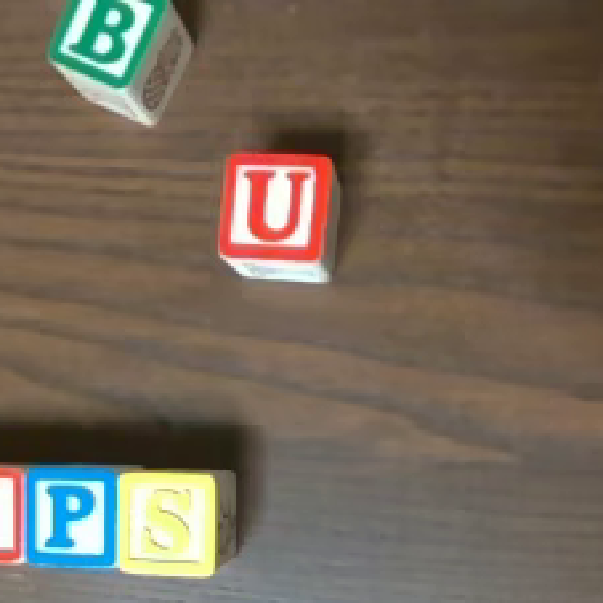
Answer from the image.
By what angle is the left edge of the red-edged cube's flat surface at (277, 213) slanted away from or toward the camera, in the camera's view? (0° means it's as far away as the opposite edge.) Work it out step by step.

Normal (right, down, forward): x=-0.14, y=-0.16, z=-0.98
Result: 10° away.

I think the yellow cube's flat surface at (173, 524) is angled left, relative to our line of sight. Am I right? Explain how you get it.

Normal (right, down, forward): x=-0.13, y=-0.14, z=-0.98
Result: Yes.

